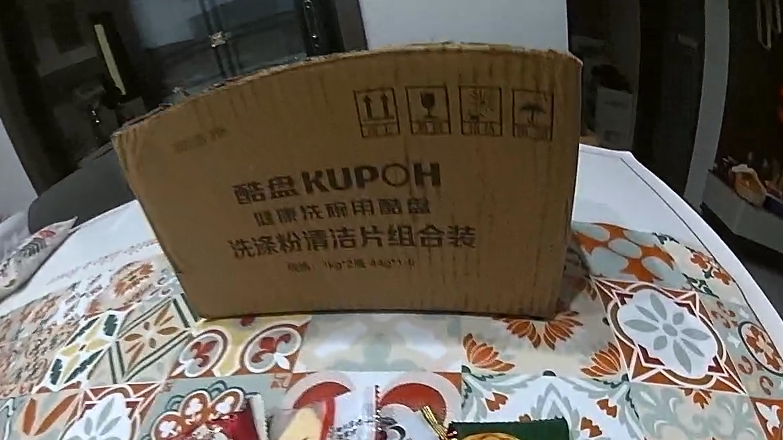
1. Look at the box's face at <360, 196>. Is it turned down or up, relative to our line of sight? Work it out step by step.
Normal (right, down, forward): (-0.15, 0.47, -0.87)
Result: down
